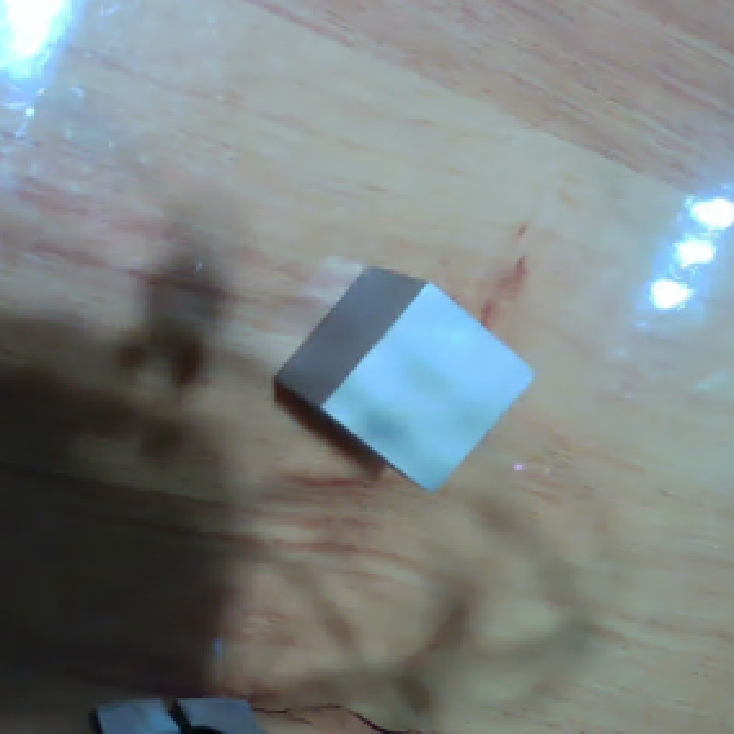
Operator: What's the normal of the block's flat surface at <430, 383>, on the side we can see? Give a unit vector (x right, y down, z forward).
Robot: x=0.35, y=0.19, z=-0.92
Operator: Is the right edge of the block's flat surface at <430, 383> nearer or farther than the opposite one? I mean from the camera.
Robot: Farther
